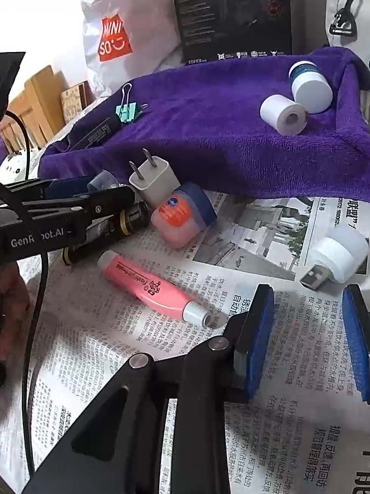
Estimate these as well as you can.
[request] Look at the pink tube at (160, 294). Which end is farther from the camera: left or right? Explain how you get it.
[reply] Ends: right (223, 326); left (99, 257)
Axis, left to right (right, down, forward): [0.76, 0.29, -0.58]
Result: The left end
